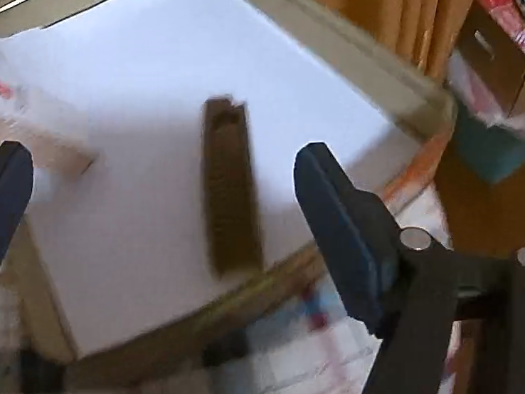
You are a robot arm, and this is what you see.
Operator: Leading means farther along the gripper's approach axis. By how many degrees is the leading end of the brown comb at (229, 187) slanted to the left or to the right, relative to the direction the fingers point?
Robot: 1° right
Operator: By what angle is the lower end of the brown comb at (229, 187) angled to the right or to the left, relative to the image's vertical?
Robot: 6° right
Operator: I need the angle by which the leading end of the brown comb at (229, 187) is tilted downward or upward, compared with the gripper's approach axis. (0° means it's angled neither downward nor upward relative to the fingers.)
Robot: 23° up
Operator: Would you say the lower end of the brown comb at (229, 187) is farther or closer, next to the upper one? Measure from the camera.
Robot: Closer
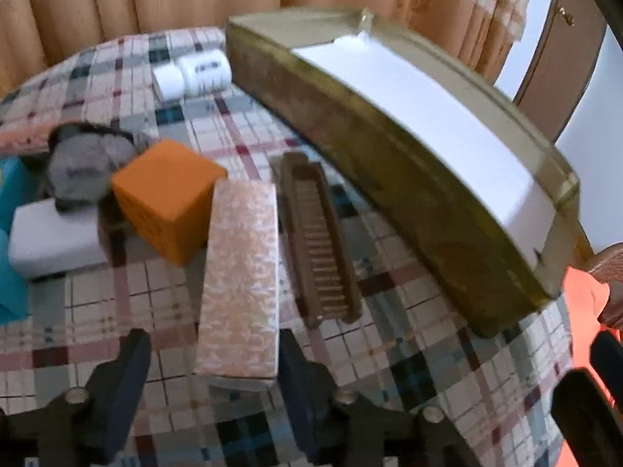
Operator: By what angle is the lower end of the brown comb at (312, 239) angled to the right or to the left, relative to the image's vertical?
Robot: 13° right
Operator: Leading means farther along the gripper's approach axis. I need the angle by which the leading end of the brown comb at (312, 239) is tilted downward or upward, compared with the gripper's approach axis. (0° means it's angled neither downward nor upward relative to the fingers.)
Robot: 46° up
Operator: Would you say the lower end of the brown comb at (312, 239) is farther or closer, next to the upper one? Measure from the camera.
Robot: Closer
